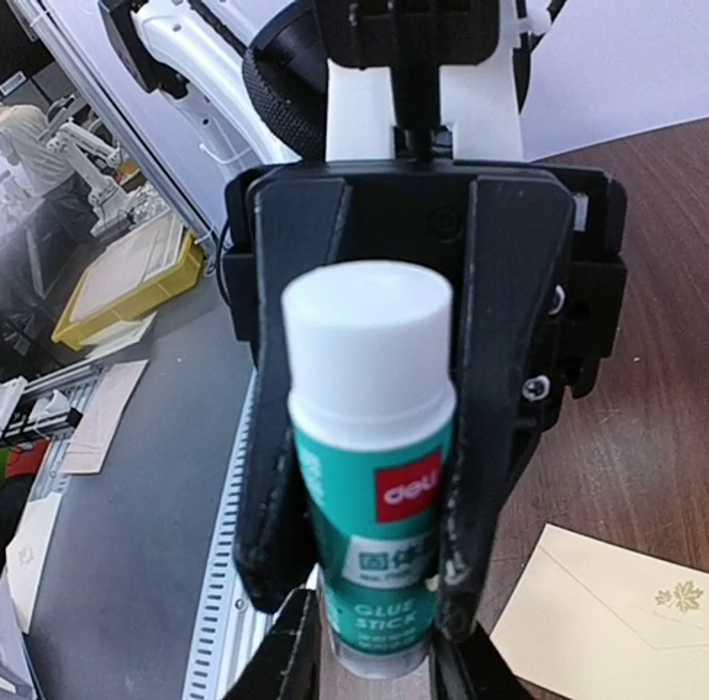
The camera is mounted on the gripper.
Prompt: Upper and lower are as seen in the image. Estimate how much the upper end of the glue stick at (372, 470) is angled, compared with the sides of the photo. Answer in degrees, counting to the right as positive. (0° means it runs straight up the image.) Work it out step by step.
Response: Ends: upper (357, 262); lower (387, 678)
Result: -4

